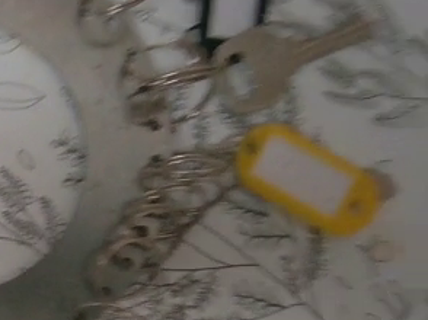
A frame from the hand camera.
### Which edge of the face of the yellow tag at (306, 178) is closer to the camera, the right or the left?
left

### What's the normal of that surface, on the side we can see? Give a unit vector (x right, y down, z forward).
[0.38, -0.12, -0.92]

